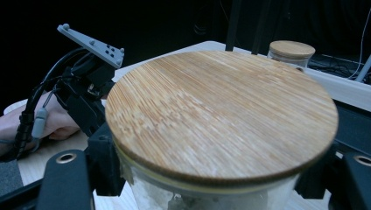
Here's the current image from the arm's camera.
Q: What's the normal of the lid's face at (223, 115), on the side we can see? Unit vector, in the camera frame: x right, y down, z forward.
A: x=-0.01, y=-0.79, z=-0.62
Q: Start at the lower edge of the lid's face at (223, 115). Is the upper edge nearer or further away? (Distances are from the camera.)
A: further away
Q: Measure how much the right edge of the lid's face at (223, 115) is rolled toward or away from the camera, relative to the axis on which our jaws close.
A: toward by 1°
